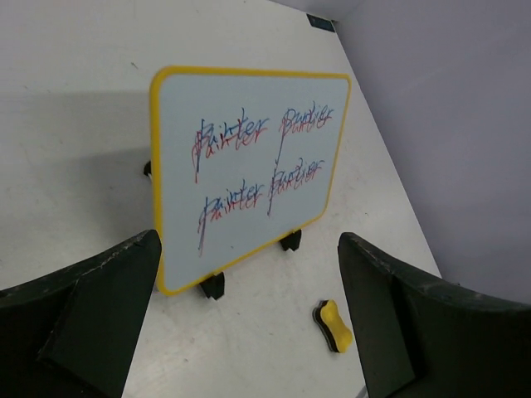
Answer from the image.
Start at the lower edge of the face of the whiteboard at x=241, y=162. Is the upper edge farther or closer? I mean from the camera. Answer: Closer.
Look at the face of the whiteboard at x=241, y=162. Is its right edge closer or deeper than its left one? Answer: Deeper.
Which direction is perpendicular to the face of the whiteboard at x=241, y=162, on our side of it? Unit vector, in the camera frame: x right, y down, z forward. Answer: (0.75, 0.34, -0.57)
